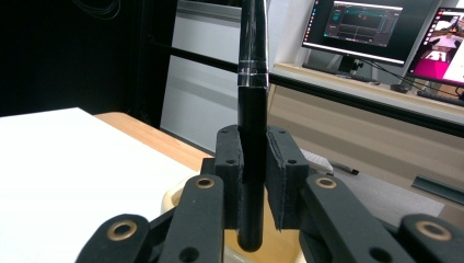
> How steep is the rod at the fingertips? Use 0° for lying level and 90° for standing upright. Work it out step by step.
Ends: lower (x=251, y=251); upper (x=254, y=0)
Axis, upper to lower (right, down, forward): [0.00, 0.99, 0.14]
Up: [0.21, -0.91, -0.35]
Result: 73°
